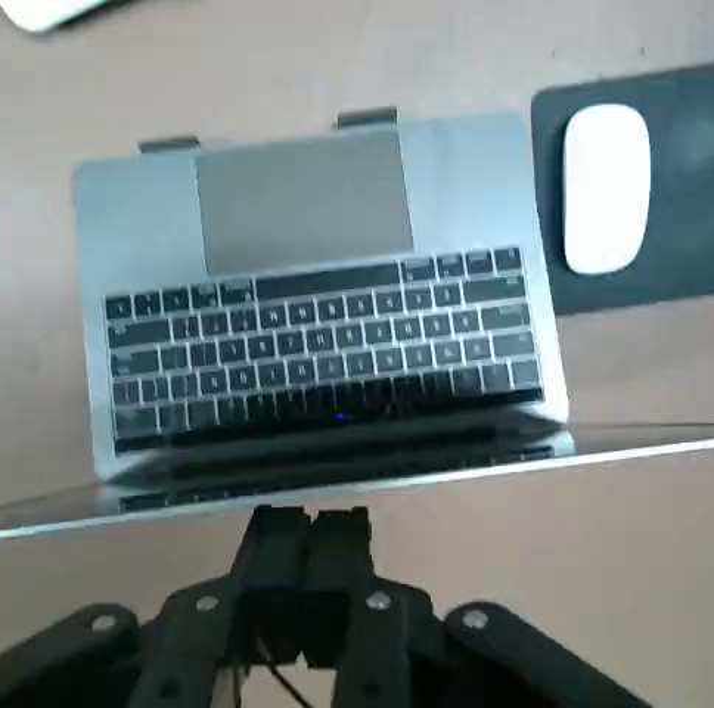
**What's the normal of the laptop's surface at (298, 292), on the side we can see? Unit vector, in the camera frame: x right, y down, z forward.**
x=0.01, y=-0.05, z=-1.00

